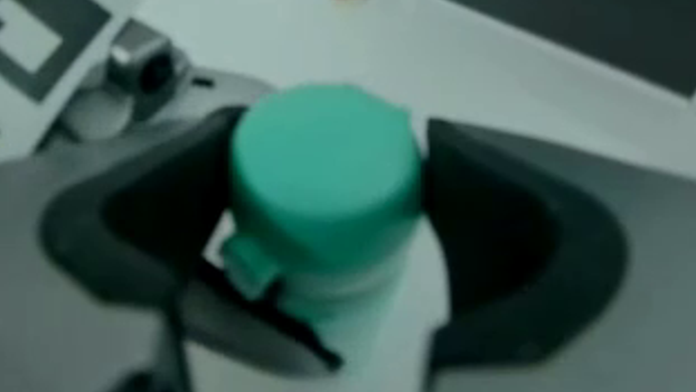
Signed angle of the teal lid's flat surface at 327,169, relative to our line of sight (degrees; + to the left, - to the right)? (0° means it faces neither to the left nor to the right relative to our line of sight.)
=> -2
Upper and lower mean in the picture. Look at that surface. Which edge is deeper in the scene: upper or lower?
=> The upper edge
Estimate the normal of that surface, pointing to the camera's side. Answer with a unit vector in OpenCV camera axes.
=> (0.08, -0.24, -0.97)
